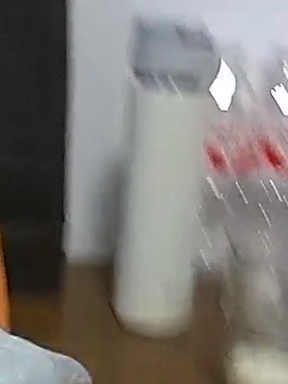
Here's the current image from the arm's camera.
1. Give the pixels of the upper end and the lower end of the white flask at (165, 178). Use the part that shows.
(174, 20) and (149, 337)
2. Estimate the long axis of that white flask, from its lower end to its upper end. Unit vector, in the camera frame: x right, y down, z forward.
(0.08, -0.97, -0.23)
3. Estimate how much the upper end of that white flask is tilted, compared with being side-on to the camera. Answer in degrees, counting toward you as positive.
13
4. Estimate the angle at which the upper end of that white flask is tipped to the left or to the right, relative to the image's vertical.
5° to the right
